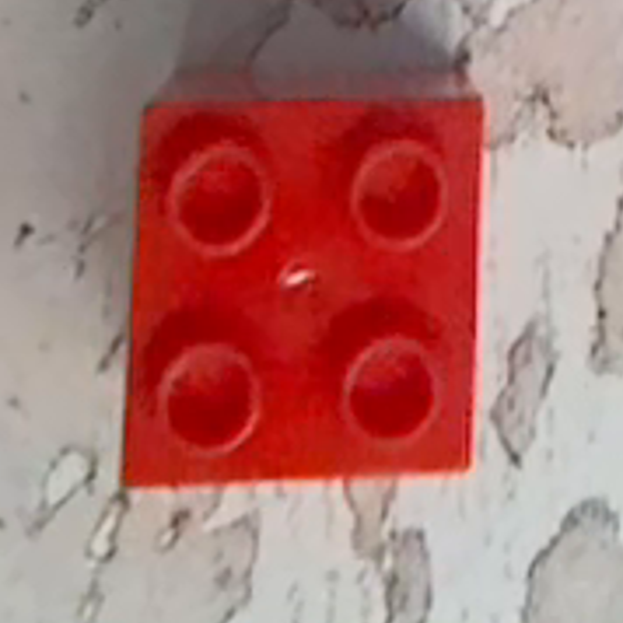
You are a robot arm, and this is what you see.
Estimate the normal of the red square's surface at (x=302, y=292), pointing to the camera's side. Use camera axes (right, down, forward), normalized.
(0.03, 0.11, -0.99)
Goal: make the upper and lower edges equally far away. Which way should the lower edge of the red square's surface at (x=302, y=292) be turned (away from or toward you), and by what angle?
Turn it 6° toward me.
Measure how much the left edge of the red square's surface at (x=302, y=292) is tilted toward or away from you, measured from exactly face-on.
1° toward me.
